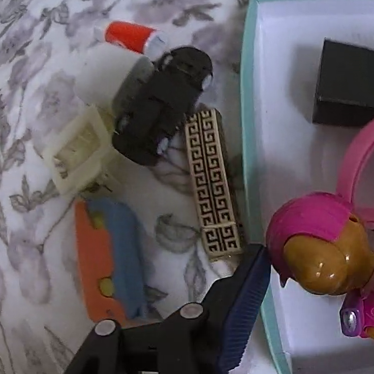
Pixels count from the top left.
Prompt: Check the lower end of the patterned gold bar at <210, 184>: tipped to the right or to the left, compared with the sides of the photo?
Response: To the right

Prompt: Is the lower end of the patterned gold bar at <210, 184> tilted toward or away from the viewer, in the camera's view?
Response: Toward the viewer

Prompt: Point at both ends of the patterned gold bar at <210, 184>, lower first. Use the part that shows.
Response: <228, 258> and <198, 109>

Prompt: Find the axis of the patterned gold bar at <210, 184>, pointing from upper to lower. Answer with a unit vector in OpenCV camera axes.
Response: [0.18, 0.95, -0.26]

